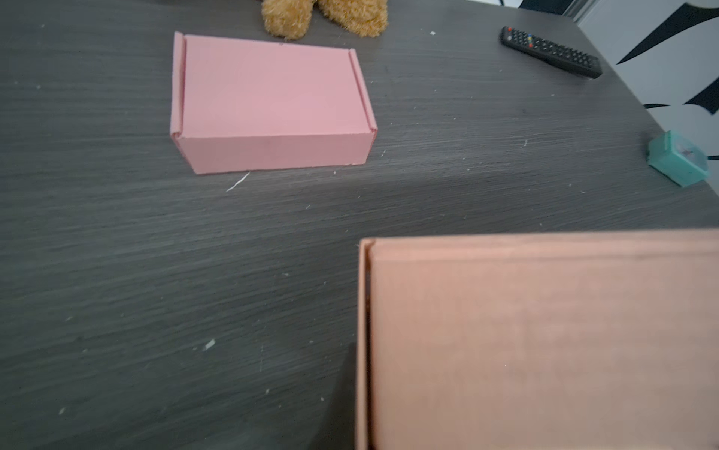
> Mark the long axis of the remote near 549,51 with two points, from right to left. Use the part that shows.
602,72 and 500,32
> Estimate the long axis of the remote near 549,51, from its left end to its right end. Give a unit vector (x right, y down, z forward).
[0.94, 0.34, -0.02]
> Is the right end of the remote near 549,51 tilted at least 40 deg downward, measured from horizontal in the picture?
no
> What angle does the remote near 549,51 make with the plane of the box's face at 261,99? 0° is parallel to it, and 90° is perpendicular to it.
6 deg
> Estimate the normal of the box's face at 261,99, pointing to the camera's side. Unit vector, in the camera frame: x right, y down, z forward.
[0.22, -0.38, -0.90]
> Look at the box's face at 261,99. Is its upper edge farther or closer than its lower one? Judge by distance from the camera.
farther
